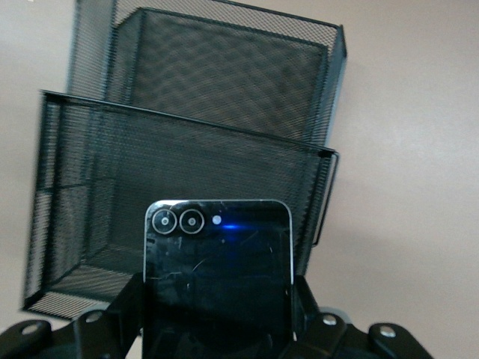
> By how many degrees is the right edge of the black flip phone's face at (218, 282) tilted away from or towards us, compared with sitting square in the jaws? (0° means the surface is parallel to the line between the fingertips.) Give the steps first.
Normal (right, down, forward): x=-0.02, y=-0.08, z=-1.00
Line between the fingertips: x=1.00, y=-0.01, z=0.00
Result: 1 deg towards
